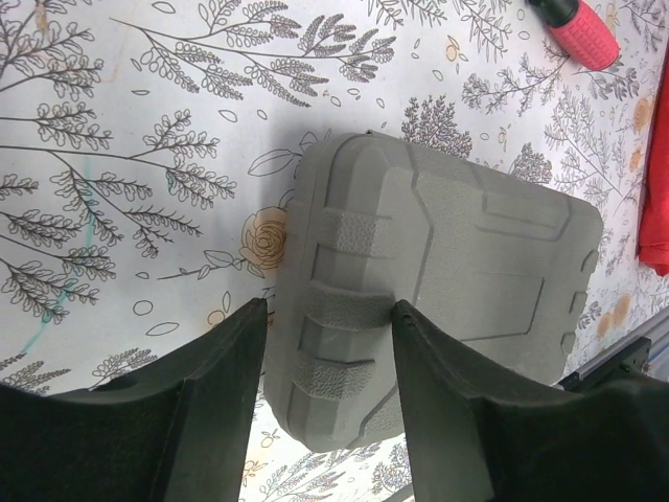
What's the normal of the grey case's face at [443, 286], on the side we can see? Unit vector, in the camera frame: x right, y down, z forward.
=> (0.57, 0.23, -0.79)
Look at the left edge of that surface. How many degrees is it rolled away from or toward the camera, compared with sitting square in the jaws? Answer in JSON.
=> {"direction": "toward", "degrees": 34}
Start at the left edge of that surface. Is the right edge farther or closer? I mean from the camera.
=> Farther
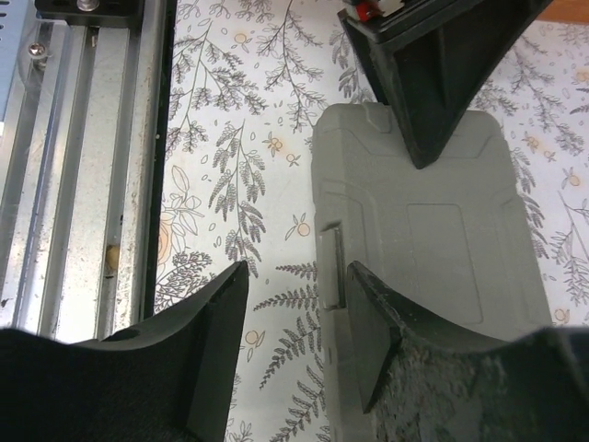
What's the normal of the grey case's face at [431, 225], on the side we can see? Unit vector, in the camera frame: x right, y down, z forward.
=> (0.11, -0.32, -0.94)
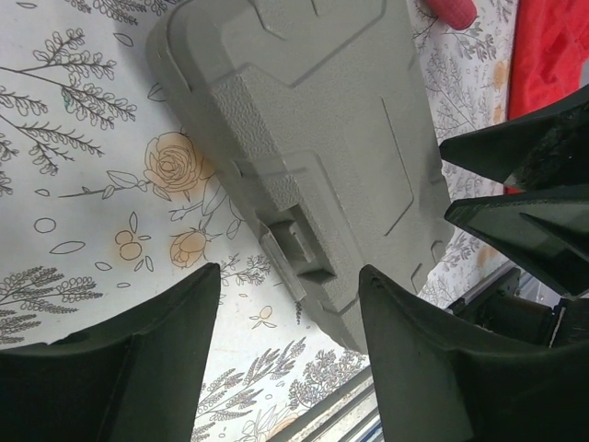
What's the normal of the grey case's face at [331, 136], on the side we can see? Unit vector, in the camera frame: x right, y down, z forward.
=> (0.66, 0.17, -0.73)
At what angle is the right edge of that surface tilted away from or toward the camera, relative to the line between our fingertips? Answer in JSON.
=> {"direction": "away", "degrees": 42}
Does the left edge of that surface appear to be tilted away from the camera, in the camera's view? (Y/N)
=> N
